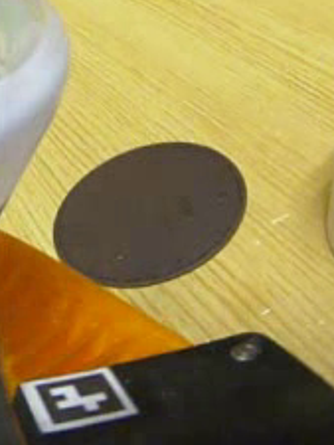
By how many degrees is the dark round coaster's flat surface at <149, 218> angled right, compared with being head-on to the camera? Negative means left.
-12
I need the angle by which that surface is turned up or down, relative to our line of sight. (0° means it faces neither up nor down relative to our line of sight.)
33° up
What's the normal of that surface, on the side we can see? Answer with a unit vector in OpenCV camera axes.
[-0.16, -0.52, -0.84]
